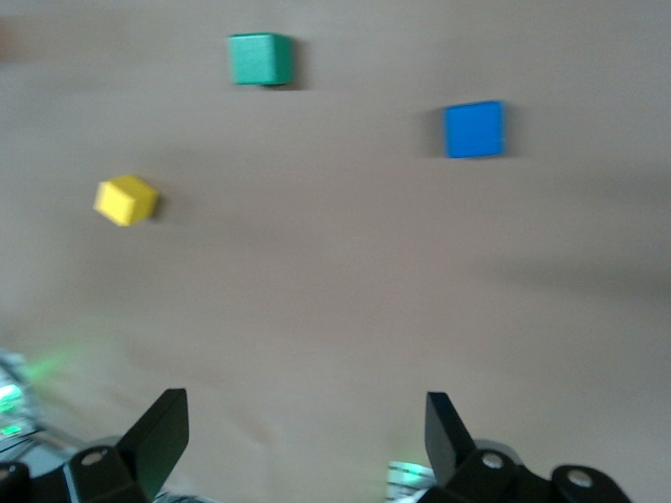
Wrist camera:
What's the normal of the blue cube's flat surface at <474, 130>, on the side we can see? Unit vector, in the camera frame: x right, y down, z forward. x=-0.32, y=0.35, z=-0.88
